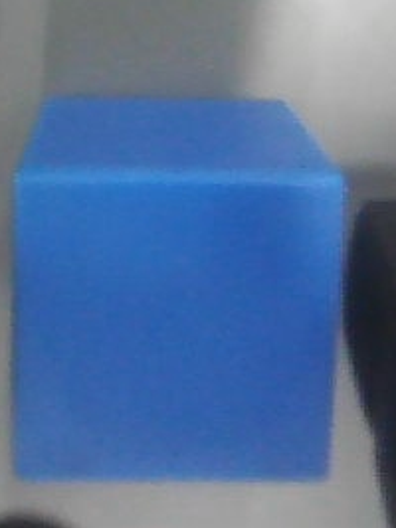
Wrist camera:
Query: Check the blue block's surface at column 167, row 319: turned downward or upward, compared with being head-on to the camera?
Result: Down.
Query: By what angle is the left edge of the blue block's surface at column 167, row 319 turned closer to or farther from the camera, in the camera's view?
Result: Closer by 4 deg.
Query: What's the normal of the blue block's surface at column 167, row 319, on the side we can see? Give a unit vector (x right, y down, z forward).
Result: [0.09, 0.35, -0.93]
